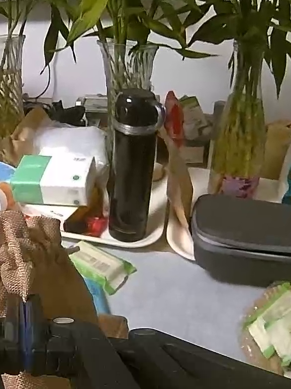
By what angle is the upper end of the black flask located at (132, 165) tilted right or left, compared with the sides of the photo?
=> right by 3 degrees
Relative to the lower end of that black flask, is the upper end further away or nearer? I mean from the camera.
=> nearer
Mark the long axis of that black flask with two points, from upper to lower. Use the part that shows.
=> (135, 88) and (126, 241)
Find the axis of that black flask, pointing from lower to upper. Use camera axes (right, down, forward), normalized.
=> x=0.09, y=-0.84, z=-0.53
